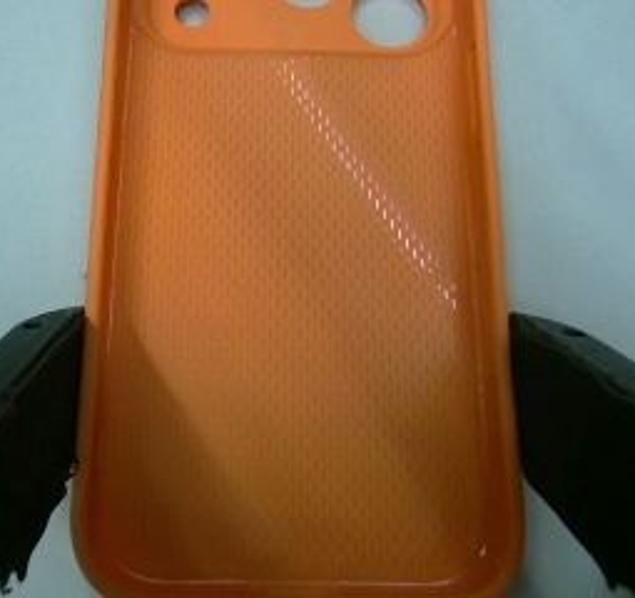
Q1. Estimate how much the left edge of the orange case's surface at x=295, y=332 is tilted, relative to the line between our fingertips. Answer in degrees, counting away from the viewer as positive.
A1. 1

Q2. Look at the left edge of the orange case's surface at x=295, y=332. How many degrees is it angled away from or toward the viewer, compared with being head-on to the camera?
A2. toward by 5°

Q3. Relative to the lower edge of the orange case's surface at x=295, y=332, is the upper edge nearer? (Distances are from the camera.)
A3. no

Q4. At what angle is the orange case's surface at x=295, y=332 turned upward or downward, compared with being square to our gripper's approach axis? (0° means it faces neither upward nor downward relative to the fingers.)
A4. up by 31°

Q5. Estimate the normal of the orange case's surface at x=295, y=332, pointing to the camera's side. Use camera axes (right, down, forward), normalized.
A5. [0.12, -0.23, -0.97]

